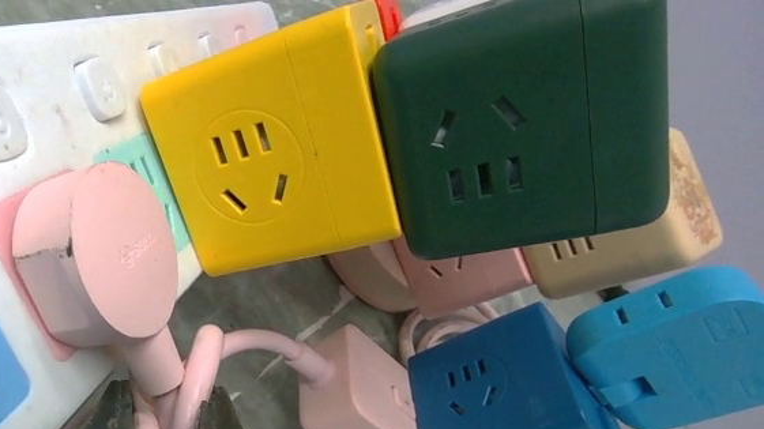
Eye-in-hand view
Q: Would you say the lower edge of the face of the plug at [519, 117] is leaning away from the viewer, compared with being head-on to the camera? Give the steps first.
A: Normal (right, down, forward): [-0.06, 0.28, -0.96]
Result: yes
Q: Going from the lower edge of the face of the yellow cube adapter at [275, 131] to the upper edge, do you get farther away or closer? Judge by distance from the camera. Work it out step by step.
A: Normal (right, down, forward): [-0.04, 0.30, -0.95]
Result: closer
